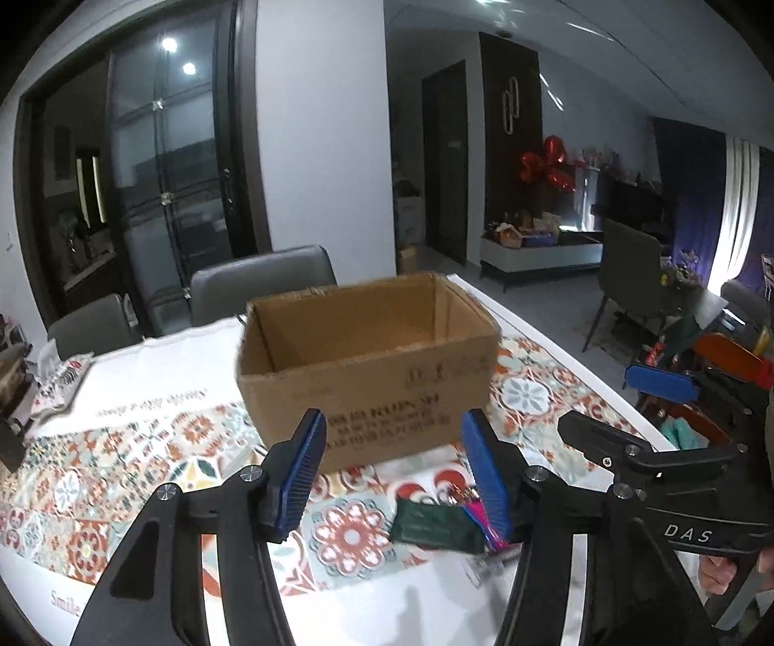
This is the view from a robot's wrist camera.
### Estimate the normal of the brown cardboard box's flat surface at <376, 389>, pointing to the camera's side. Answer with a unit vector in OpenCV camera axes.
(0.26, 0.49, -0.83)

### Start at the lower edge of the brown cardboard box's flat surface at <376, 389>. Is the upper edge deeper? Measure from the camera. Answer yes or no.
No

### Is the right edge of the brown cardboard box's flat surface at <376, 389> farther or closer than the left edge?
Farther

